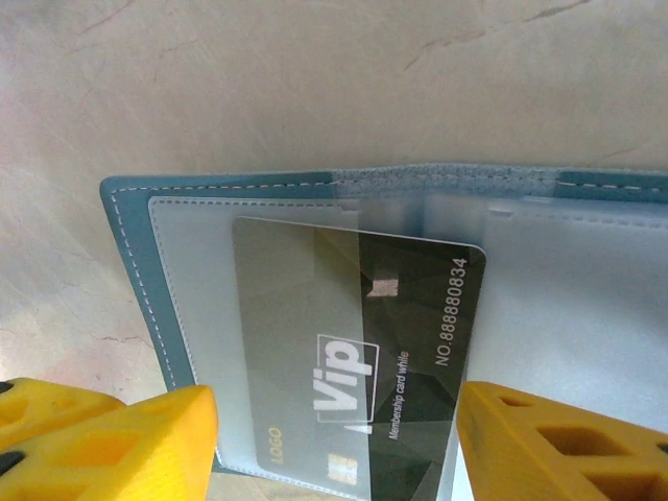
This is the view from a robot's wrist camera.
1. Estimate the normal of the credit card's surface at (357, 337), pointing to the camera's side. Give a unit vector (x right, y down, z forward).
x=-0.26, y=0.48, z=-0.84
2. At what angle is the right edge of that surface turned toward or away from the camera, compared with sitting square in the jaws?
16 degrees toward the camera
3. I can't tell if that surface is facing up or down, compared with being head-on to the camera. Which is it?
Down
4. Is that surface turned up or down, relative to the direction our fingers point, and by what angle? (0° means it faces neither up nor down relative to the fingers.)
4 degrees down
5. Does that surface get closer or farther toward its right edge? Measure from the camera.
Closer
